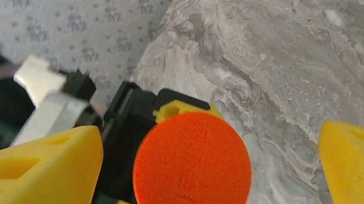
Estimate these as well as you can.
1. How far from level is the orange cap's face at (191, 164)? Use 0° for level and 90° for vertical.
50°
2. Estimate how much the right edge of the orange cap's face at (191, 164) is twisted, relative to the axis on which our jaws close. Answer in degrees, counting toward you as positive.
-5
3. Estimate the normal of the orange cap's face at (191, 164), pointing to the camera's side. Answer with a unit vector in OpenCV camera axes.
x=-0.01, y=-0.28, z=-0.96
